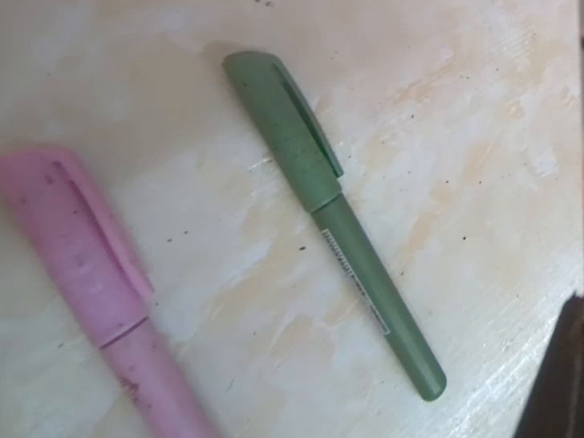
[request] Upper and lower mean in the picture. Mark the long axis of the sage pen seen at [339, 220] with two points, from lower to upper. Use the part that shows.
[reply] [437, 396] and [243, 48]
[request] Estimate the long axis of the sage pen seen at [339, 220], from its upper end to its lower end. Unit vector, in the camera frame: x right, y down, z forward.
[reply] x=0.51, y=0.85, z=0.12
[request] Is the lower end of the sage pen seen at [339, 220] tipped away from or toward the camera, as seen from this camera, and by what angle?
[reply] Away by 10°.
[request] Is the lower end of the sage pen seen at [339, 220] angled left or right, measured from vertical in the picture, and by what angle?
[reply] Right by 29°.
